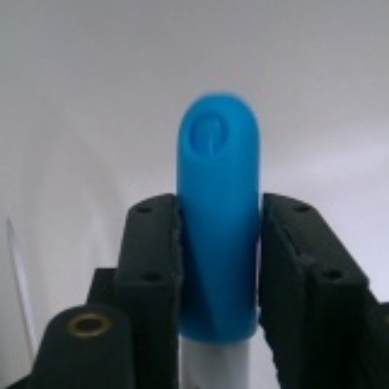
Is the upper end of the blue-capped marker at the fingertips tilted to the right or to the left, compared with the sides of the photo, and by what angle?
1 degree right
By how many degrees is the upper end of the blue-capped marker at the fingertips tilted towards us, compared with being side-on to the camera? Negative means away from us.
-1
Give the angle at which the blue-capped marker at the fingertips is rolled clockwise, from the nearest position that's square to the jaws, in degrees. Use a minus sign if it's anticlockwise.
1
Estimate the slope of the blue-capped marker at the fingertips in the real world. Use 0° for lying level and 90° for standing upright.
18 degrees
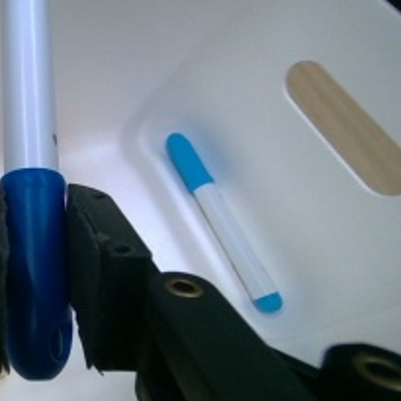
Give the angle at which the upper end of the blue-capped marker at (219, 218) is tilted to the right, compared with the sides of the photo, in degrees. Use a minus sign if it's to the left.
-30
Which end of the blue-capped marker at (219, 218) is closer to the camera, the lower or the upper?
Lower
